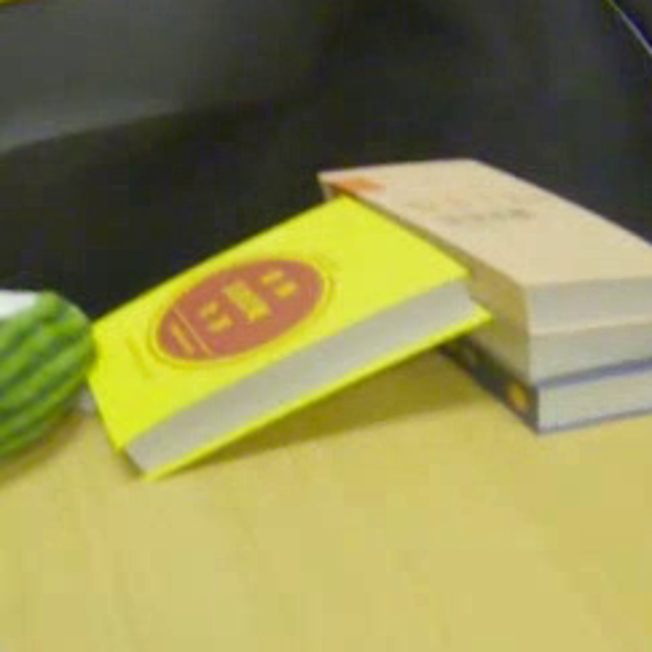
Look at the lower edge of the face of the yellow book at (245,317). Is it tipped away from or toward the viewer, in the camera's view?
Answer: toward
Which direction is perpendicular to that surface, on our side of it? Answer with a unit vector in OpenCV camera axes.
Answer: [-0.38, -0.73, -0.57]
